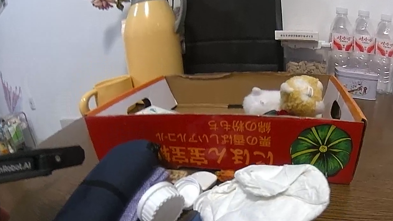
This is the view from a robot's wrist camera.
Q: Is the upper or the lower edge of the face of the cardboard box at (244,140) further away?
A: The lower edge.
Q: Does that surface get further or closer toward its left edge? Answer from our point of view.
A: Further.
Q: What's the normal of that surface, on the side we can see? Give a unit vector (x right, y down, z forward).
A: (-0.37, 0.37, -0.85)
